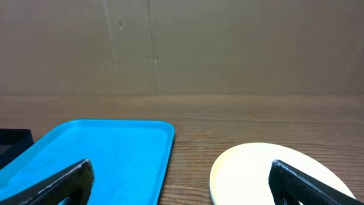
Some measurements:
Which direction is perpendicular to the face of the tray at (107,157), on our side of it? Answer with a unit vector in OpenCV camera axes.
[-0.05, -0.90, -0.44]

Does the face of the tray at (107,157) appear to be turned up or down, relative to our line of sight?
up

